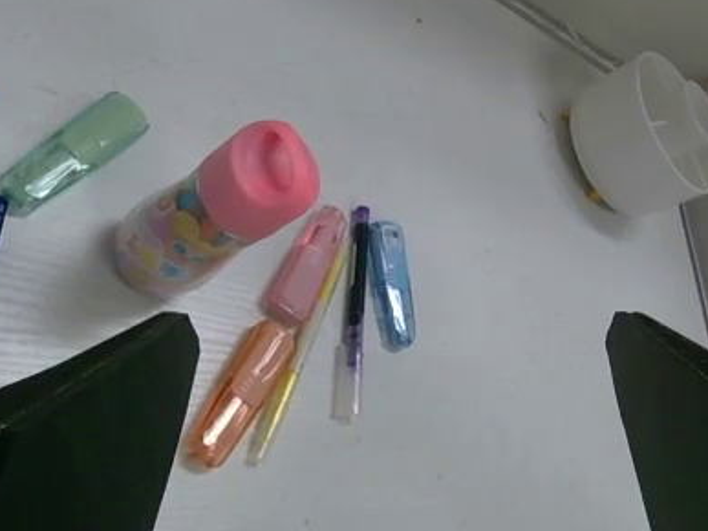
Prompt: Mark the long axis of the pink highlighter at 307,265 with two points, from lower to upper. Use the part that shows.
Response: 278,322 and 335,208

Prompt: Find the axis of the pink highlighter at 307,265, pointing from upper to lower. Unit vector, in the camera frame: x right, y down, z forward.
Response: (-0.31, 0.71, -0.63)

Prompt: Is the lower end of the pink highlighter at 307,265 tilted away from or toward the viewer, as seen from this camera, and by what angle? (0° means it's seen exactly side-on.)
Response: 38 degrees toward.

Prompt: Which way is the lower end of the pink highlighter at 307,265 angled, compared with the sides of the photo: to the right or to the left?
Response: Left.

